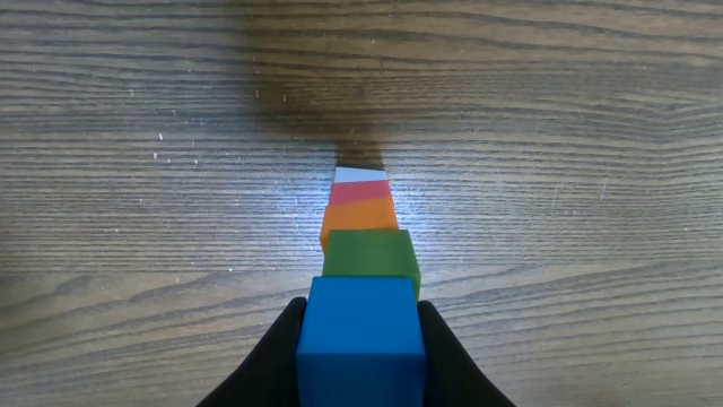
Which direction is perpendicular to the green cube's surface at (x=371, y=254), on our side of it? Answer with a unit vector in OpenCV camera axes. (-0.01, -0.88, -0.48)
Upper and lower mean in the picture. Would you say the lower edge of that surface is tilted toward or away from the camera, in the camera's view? toward the camera
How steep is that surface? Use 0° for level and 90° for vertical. 83°
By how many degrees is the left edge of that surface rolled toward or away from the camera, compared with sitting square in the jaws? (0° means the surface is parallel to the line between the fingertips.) away from the camera by 2°
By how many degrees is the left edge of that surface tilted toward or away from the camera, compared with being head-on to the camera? 0°
